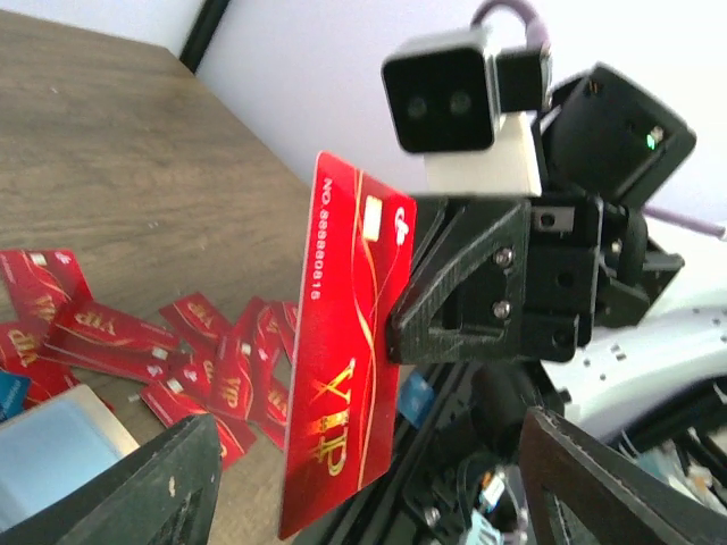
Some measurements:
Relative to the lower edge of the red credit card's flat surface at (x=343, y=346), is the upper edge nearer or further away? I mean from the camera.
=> Nearer
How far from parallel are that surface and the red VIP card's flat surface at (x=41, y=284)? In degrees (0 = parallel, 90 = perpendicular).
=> 47 degrees
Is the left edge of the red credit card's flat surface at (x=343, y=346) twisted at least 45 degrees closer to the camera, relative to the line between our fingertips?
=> Yep
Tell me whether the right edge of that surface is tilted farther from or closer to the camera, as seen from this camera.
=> Farther
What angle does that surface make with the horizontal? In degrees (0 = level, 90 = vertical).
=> 47 degrees
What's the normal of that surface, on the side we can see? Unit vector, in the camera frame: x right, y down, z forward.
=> (0.84, 0.08, -0.54)
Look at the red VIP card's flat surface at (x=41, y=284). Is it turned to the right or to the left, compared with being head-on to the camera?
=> Right
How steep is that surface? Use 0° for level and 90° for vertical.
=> 1 degree
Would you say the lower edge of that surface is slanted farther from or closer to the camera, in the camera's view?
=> Closer
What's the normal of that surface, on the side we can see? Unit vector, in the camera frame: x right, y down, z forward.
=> (0.58, -0.67, -0.46)
